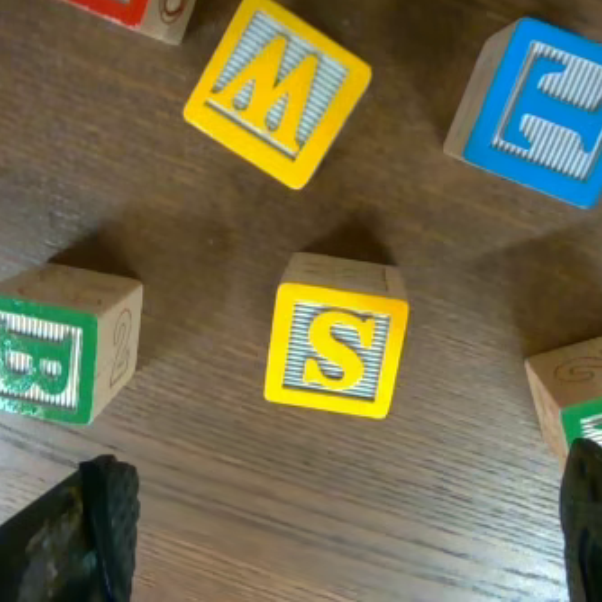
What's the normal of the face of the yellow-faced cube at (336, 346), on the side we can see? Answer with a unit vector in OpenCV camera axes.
x=-0.11, y=0.32, z=-0.94

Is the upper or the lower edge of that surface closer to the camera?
the upper edge

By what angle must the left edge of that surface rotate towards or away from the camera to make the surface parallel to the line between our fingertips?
turn it towards the camera by 3°

